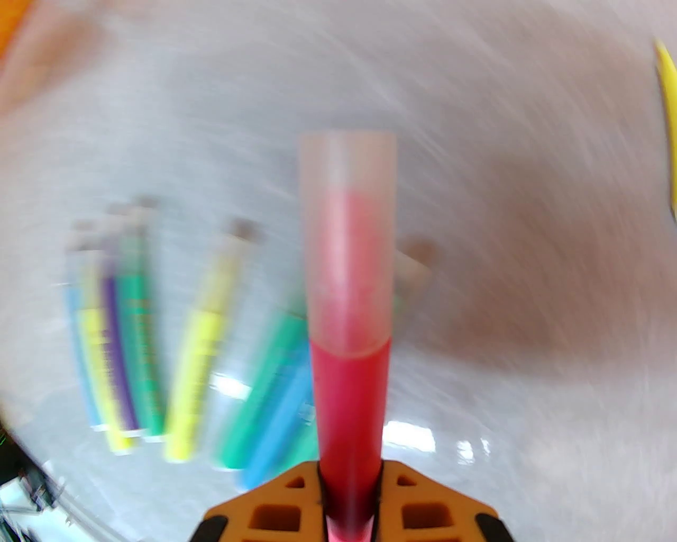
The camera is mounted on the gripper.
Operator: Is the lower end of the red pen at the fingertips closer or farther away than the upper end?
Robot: Farther away
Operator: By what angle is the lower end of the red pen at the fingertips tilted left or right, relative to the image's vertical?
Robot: 1° right
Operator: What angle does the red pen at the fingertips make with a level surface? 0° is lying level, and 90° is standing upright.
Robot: 16°
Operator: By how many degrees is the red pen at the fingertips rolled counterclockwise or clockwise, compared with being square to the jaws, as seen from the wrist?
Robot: 1° counterclockwise
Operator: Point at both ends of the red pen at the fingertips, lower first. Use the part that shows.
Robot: (352, 541) and (347, 131)
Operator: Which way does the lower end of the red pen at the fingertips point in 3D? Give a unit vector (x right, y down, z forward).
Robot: [0.02, 0.95, 0.31]
